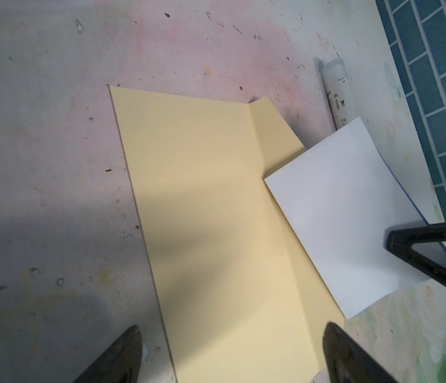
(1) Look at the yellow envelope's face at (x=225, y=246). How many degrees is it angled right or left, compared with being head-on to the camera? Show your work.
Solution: Normal (right, down, forward): x=0.51, y=-0.27, z=-0.82
Result: right by 31°
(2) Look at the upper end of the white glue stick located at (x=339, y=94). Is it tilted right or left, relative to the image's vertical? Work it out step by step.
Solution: Ends: upper (x=330, y=61); lower (x=347, y=125)
Result: left
